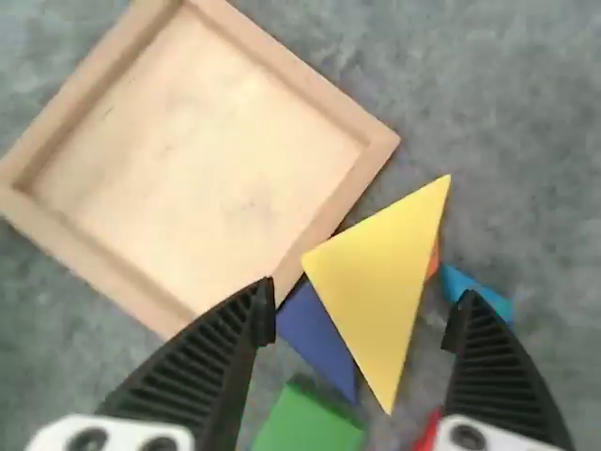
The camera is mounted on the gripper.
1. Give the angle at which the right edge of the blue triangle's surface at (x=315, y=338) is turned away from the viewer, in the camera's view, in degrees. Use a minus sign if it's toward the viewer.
4
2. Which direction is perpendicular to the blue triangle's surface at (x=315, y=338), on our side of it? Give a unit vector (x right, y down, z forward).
[0.03, -0.06, -1.00]
